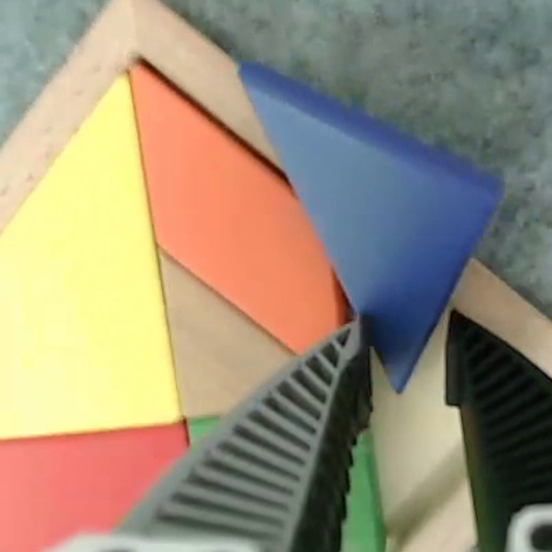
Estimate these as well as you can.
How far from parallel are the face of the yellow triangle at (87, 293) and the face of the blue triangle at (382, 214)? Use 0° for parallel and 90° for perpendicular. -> 15 degrees
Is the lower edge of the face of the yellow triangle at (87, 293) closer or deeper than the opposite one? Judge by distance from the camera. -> deeper
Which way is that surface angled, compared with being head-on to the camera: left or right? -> left
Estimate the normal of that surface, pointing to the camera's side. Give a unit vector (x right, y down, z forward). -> [-0.30, 0.20, -0.93]
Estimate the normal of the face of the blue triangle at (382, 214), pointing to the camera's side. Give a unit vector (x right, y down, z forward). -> [-0.52, 0.29, -0.81]
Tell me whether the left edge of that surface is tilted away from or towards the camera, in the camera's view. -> away
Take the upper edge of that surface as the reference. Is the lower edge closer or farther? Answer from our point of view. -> farther
